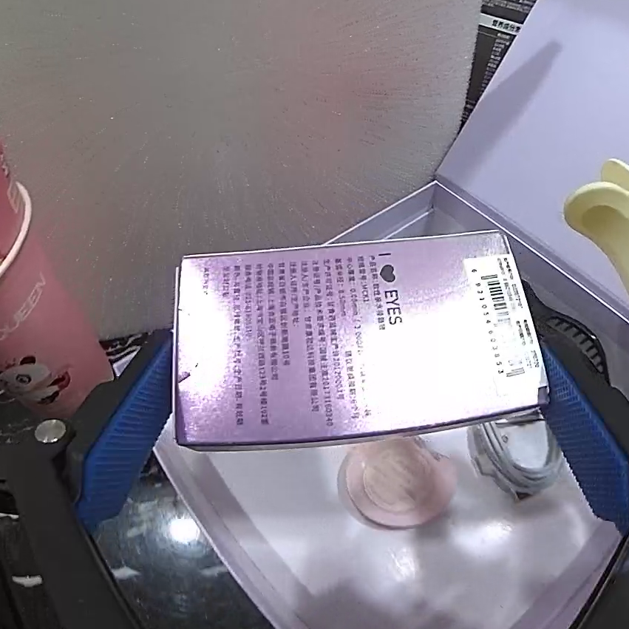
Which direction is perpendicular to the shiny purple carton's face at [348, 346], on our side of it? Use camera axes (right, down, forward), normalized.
[-0.04, -0.32, -0.95]
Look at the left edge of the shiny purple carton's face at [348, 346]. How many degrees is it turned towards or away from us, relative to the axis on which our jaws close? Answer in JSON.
{"direction": "towards", "degrees": 1}
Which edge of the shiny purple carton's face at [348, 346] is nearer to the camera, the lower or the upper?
the lower edge
